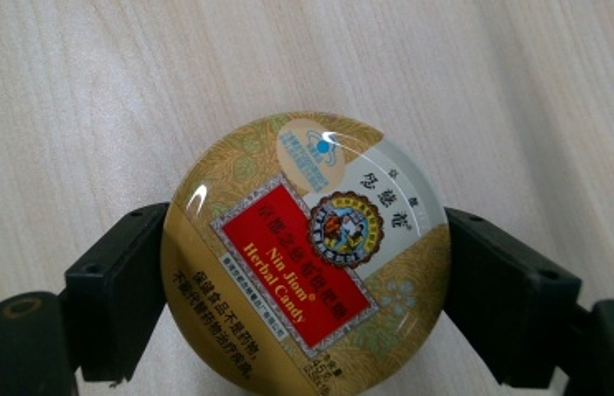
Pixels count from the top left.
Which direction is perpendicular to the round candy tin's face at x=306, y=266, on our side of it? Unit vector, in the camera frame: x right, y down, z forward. [0.13, 0.01, -0.99]
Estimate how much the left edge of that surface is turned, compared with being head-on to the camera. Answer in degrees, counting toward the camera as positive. 7
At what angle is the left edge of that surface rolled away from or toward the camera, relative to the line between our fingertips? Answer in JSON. {"direction": "none", "degrees": 0}
